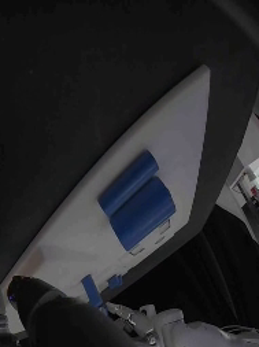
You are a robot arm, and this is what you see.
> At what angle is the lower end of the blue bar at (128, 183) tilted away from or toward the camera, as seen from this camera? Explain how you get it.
Ends: lower (103, 209); upper (154, 157)
Axis, upper to lower (right, down, forward): (-0.76, 0.65, -0.05)
Result: toward the camera by 1 deg
